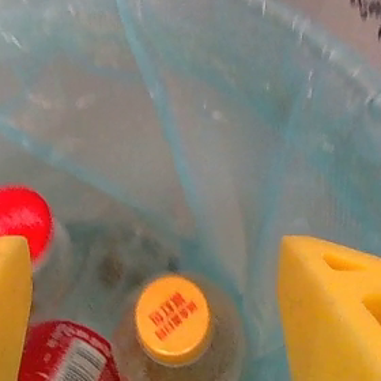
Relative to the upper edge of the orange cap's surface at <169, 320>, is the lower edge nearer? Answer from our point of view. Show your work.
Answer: Normal (right, down, forward): [0.02, -0.43, -0.90]
Result: yes
